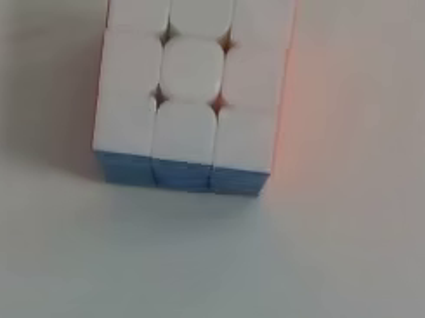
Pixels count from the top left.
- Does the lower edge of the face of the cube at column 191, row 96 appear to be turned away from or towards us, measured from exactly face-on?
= Towards us
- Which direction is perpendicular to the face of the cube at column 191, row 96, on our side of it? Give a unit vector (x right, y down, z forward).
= [0.04, -0.18, -0.98]
